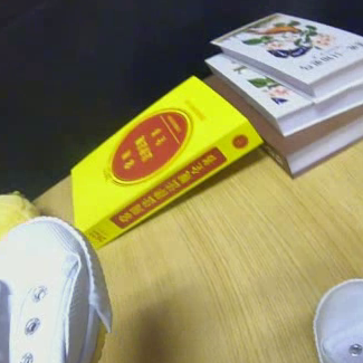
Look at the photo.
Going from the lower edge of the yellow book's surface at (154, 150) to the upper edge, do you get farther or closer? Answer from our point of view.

Farther.

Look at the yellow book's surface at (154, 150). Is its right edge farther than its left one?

No.

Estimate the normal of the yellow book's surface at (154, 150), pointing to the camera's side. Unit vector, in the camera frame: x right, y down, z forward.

(-0.56, -0.58, -0.59)

